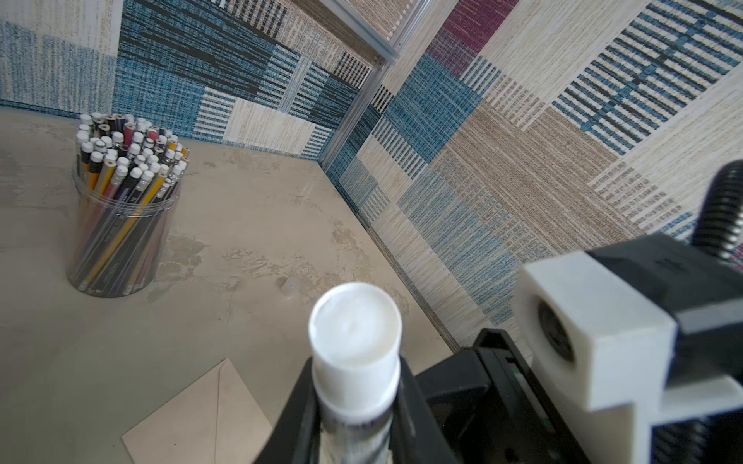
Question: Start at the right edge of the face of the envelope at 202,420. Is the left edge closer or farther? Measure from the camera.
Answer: Closer

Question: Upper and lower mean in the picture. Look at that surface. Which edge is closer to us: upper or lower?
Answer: Lower

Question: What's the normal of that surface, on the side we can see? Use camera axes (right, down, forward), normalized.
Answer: x=0.60, y=-0.65, z=-0.47

